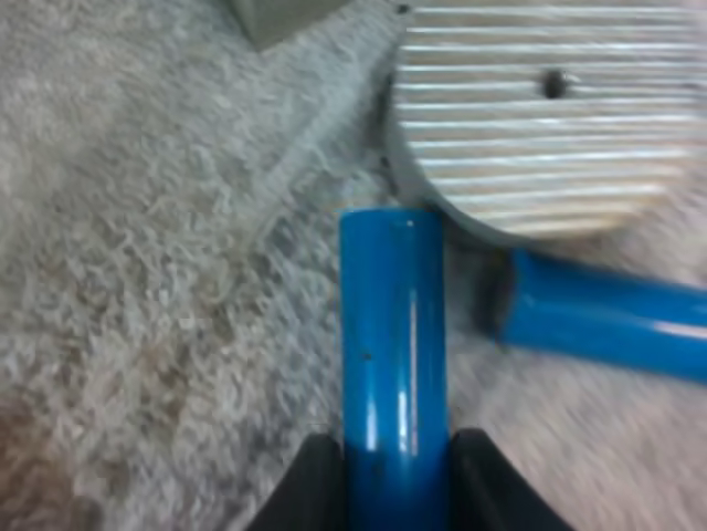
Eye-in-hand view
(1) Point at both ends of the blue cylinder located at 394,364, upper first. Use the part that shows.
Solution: 390,209 and 398,530
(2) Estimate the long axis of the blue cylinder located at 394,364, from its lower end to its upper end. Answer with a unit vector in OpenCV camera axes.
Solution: [-0.01, -0.99, 0.17]
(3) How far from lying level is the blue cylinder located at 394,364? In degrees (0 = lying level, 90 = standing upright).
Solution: 8°.
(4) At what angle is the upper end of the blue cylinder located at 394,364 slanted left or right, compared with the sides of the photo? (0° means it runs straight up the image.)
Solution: 1° left.
